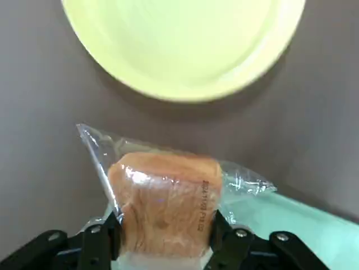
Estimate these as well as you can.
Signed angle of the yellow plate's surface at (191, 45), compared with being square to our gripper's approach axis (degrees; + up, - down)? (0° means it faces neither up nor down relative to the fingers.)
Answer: 2
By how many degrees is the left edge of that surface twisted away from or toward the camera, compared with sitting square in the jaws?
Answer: Toward the camera by 3°.
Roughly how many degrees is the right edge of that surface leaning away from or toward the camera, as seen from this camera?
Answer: Away from the camera by 5°.
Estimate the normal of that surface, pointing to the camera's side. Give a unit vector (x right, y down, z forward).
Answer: (0.04, 0.08, -1.00)
